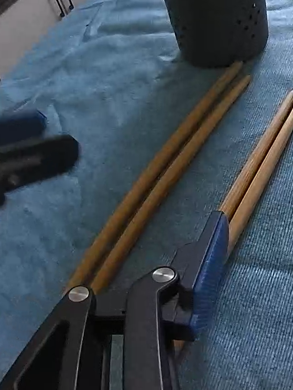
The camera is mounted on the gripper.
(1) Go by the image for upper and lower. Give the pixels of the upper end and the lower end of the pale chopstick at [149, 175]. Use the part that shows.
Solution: [241, 62] and [72, 294]
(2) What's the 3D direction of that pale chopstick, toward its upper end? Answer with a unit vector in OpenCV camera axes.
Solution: (0.59, -0.80, 0.15)
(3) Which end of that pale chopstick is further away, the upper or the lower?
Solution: the upper end
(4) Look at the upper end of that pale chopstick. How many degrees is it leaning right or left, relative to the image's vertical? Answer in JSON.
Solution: {"direction": "right", "degrees": 36}
